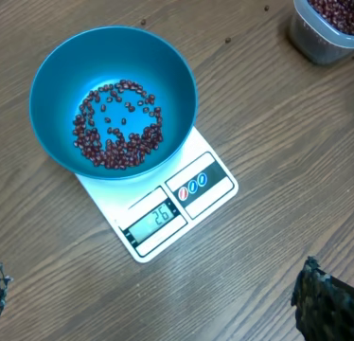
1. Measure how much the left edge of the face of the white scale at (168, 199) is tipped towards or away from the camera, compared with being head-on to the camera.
7 degrees towards the camera.
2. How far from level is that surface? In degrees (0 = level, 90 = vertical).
6 degrees.
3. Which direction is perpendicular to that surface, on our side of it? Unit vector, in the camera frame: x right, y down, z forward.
x=0.15, y=-0.18, z=-0.97
